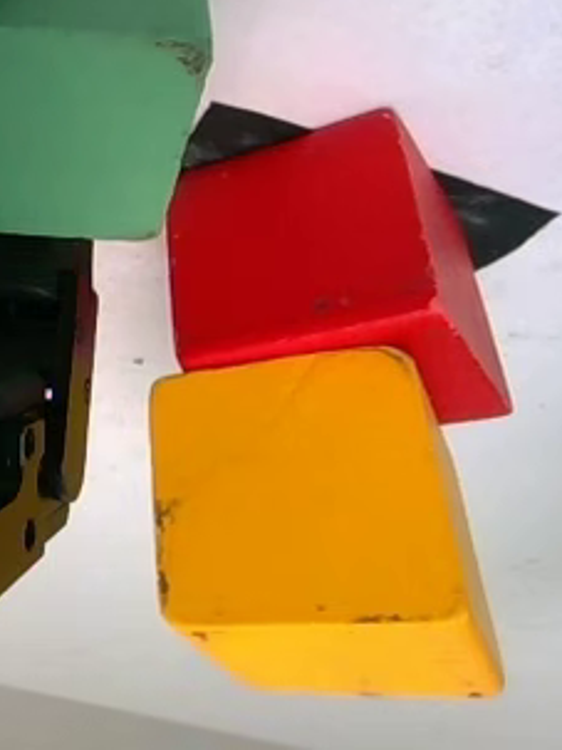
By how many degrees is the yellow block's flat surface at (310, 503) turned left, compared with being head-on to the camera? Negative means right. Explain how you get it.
Normal (right, down, forward): x=-0.24, y=-0.41, z=-0.88
Result: 13
